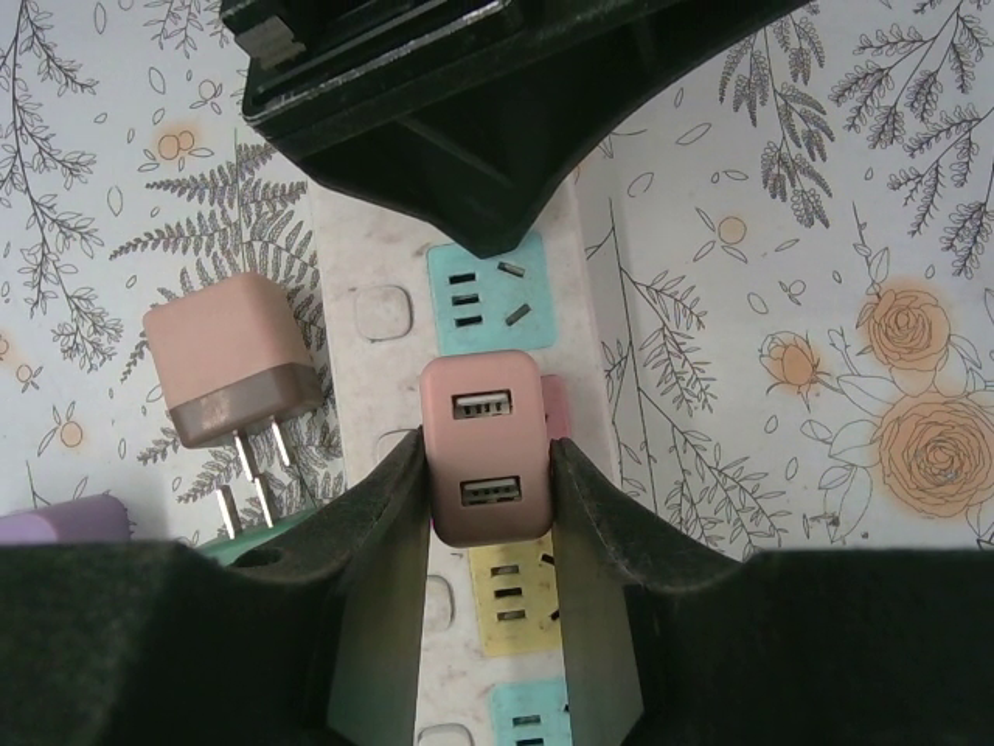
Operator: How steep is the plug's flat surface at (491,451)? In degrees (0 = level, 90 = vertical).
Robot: 4 deg.
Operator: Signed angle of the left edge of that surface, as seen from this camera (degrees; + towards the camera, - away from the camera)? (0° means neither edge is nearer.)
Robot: 0
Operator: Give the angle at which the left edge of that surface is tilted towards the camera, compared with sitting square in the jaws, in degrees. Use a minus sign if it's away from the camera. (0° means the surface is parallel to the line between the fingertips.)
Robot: 1
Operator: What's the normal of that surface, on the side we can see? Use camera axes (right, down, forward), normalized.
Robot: x=0.00, y=-0.07, z=-1.00
